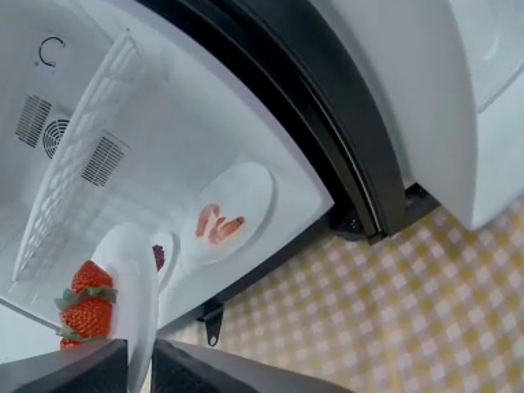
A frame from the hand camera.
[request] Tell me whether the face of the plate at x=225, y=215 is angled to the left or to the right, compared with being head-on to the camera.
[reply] Left
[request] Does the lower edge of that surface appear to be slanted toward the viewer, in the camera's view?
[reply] Yep
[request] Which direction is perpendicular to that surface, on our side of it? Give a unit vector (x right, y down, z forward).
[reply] [-0.56, -0.52, -0.65]
